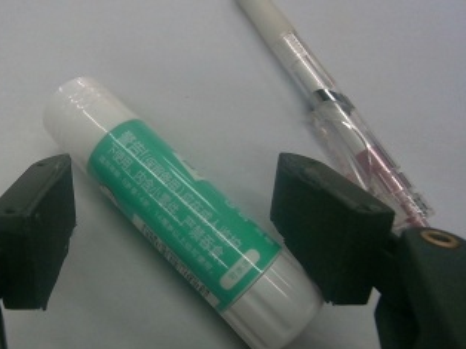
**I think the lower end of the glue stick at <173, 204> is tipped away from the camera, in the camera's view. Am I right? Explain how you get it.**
Ends: lower <298, 333>; upper <61, 87>
Axis, upper to lower (right, down, forward): [0.72, 0.67, -0.18]
Result: No

